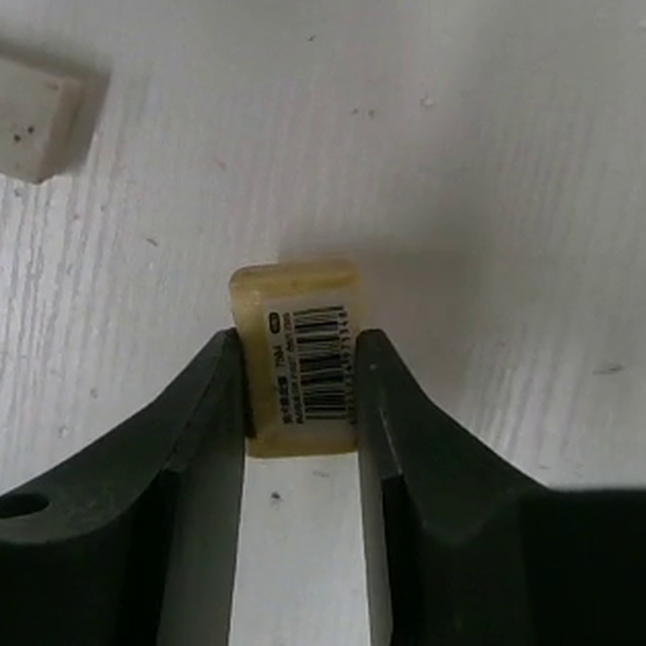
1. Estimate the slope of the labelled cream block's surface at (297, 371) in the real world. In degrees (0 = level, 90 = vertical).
6°
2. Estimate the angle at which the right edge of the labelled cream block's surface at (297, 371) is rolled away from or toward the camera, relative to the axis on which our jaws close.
1° away
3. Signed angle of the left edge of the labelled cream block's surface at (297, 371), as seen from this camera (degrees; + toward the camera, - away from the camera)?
-2
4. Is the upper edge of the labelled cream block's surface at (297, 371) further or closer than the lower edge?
Closer
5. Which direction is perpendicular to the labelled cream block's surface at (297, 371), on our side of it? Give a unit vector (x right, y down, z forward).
(-0.01, 0.22, -0.98)
